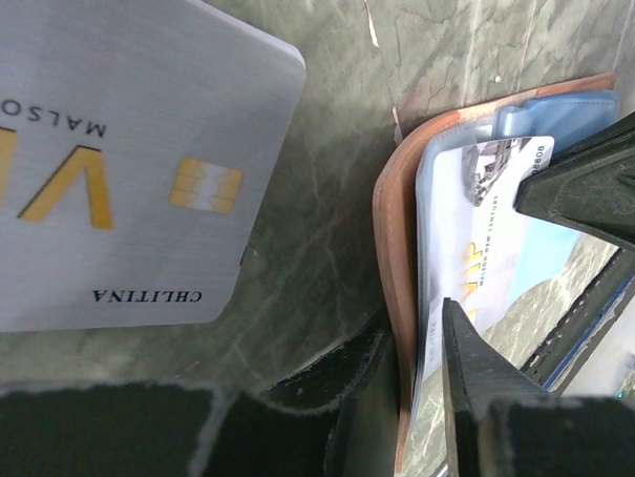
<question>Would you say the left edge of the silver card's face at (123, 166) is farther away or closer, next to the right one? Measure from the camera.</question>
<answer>closer</answer>
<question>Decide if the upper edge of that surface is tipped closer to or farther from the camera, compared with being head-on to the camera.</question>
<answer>closer to the camera</answer>
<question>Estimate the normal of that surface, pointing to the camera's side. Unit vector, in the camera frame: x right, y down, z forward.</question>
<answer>(0.57, 0.40, -0.72)</answer>
